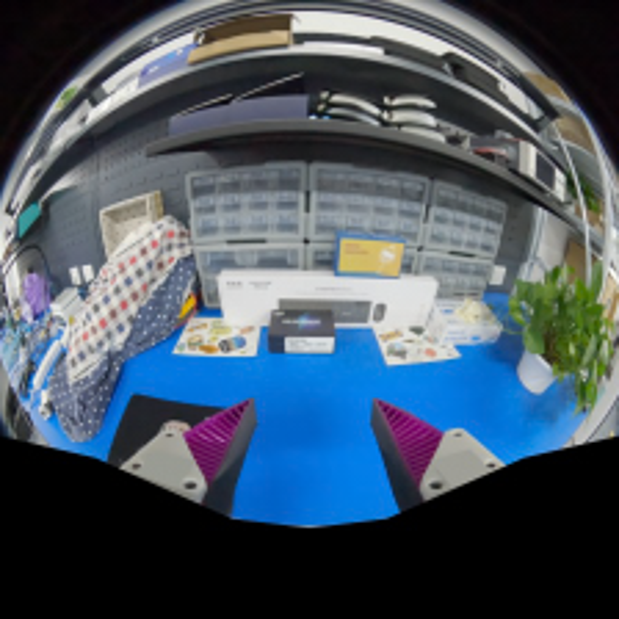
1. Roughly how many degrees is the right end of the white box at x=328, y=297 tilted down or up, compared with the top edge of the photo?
4 degrees down
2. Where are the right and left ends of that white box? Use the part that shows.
x=437, y=305 and x=218, y=290
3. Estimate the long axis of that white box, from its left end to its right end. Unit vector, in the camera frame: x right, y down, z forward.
[1.00, 0.06, 0.04]
